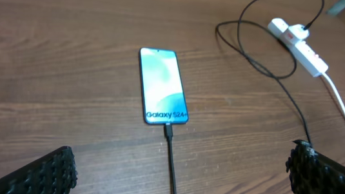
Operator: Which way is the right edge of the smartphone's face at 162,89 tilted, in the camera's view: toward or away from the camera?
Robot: away
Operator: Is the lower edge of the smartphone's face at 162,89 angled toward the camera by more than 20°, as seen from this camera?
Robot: yes
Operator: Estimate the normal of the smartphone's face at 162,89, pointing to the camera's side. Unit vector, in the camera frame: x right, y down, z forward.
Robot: [0.31, -0.49, -0.81]
